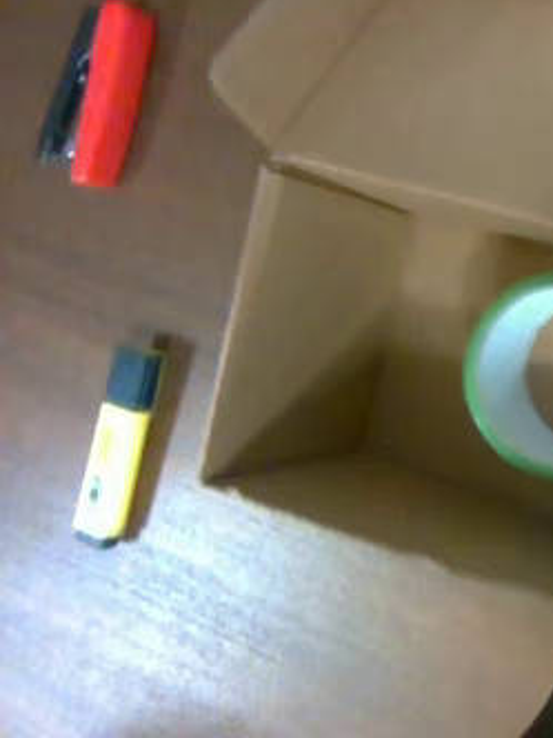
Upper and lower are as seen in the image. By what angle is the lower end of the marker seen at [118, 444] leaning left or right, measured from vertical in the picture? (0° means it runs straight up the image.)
Left by 13 degrees
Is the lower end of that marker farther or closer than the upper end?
Farther
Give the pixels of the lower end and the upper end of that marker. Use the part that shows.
[94, 548] and [140, 347]
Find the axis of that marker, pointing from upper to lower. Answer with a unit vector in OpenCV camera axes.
[-0.19, 0.95, 0.26]
